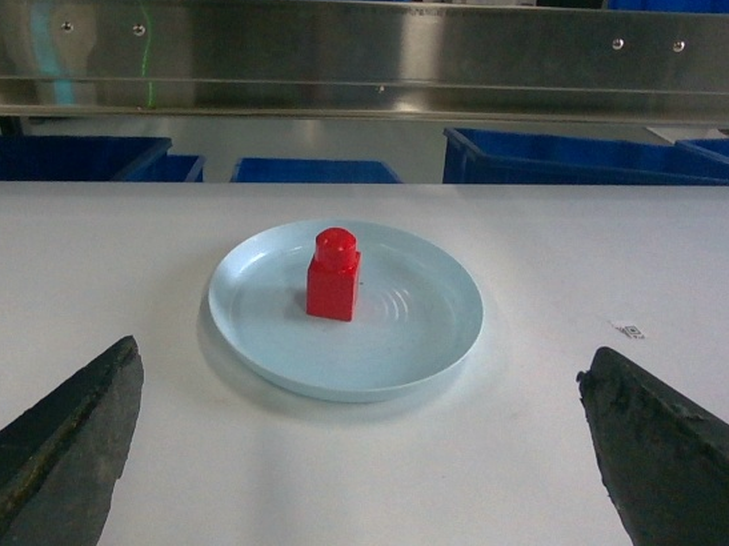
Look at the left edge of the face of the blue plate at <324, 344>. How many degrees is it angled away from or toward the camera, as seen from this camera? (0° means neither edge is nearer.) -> 4° toward the camera
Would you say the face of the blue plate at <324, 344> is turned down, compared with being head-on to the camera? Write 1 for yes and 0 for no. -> 0
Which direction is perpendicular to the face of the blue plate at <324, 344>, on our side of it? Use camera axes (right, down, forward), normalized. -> [0.09, -0.79, -0.60]
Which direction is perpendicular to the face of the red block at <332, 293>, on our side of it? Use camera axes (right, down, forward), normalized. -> [-0.03, 0.50, -0.86]
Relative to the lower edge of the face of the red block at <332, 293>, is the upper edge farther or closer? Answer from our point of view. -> Closer
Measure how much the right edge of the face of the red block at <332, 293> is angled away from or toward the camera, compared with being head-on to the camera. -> 6° toward the camera
